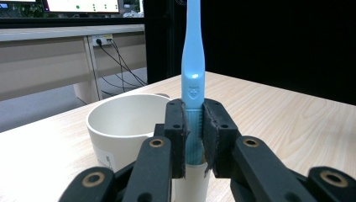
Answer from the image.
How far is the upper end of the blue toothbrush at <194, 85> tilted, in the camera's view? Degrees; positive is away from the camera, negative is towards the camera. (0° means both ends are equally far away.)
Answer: -6
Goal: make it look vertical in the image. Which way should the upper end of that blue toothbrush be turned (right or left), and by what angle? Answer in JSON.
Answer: {"turn": "right", "degrees": 1}
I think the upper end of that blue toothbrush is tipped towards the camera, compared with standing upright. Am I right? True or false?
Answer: False.
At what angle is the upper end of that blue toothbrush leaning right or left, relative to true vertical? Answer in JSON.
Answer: {"direction": "left", "degrees": 4}
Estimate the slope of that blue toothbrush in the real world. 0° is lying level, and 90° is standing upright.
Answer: 74 degrees.
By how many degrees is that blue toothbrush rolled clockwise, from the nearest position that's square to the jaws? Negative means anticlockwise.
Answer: -2
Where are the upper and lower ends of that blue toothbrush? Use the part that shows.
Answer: <192, 0> and <196, 164>
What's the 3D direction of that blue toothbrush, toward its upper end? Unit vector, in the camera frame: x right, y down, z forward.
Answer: x=-0.04, y=-0.98, z=-0.17
